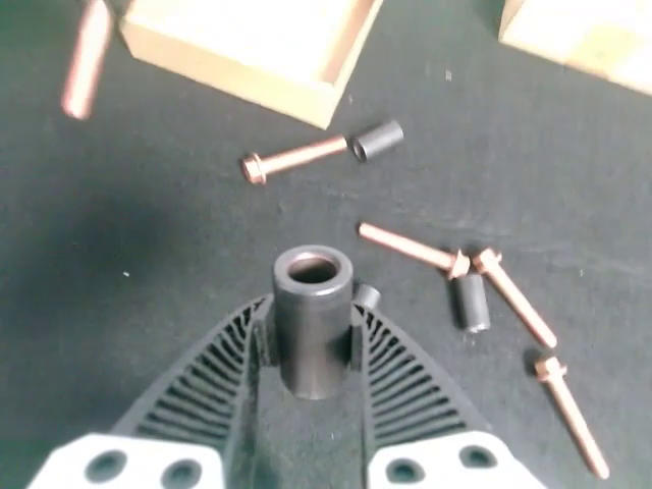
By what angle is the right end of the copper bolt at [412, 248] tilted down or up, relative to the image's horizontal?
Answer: 21° down
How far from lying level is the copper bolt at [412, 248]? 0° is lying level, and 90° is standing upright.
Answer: 2°
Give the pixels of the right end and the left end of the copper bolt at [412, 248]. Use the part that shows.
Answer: [468, 270] and [358, 228]
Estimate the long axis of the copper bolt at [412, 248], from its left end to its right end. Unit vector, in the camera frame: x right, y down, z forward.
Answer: [0.93, 0.36, 0.00]
